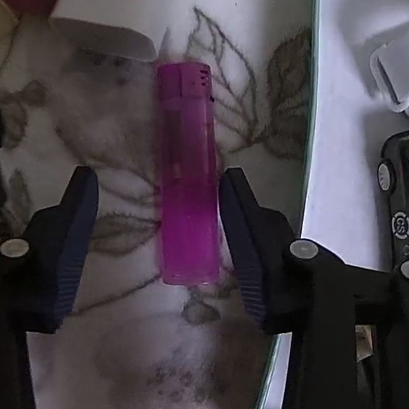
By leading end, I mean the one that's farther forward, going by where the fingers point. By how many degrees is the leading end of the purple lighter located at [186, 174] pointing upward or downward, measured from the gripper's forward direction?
56 deg up
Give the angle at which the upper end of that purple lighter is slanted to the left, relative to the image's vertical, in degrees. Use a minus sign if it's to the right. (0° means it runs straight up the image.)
3
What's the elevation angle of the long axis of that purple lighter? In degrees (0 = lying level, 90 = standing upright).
1 deg
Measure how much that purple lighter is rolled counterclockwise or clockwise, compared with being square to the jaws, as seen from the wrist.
2 deg CCW
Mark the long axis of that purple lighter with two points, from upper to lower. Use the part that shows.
[180, 62] and [190, 285]
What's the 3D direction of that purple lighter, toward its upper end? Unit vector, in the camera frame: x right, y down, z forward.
(-0.05, -1.00, 0.00)
